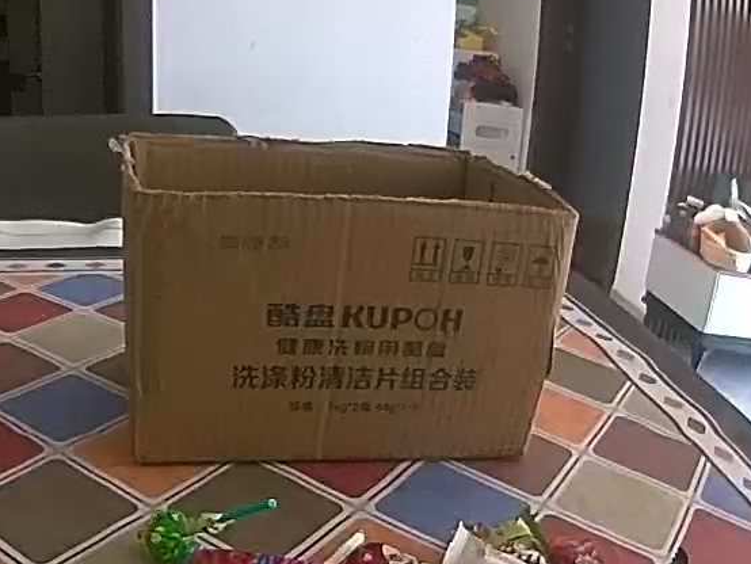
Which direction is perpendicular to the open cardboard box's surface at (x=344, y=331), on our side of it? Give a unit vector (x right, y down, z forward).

[0.26, 0.37, -0.89]

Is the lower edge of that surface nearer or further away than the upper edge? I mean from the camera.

Further away.

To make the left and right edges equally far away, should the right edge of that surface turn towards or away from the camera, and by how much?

Turn it 15° towards the camera.

